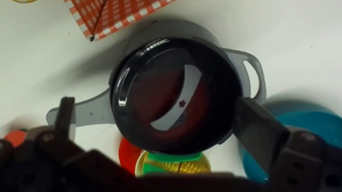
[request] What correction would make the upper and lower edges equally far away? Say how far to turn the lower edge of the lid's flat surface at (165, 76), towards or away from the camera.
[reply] turn it towards the camera by 25°
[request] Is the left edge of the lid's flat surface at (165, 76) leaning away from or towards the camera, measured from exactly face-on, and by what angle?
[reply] towards the camera by 6°
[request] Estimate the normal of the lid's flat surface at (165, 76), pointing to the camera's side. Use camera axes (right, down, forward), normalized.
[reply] [0.10, 0.48, -0.87]
